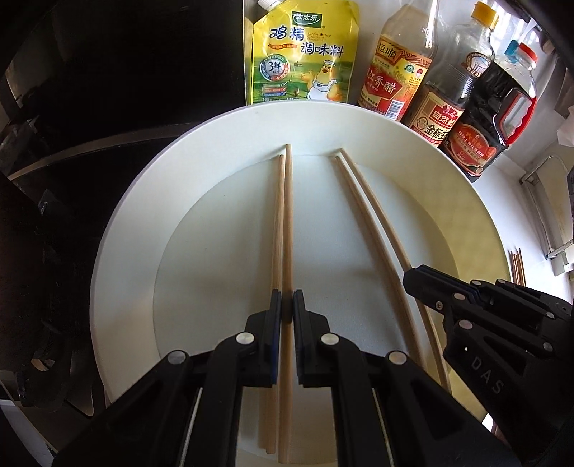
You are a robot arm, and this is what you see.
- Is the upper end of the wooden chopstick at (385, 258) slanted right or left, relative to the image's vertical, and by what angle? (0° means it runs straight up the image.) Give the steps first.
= Ends: upper (337, 155); lower (418, 365)
Result: Left by 21°.
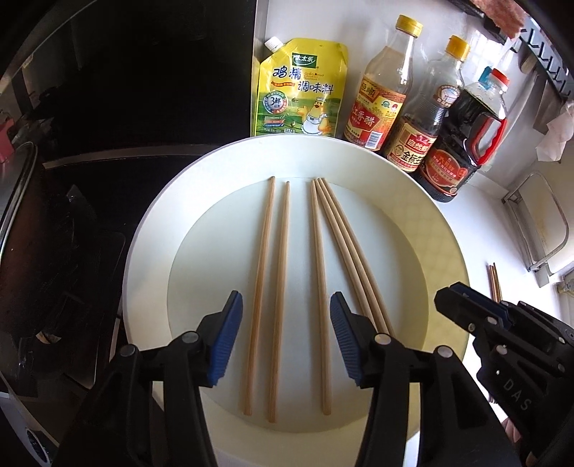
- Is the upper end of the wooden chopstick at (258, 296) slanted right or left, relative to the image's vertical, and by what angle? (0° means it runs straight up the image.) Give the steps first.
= Ends: upper (273, 176); lower (247, 415)
Result: Right by 6°.
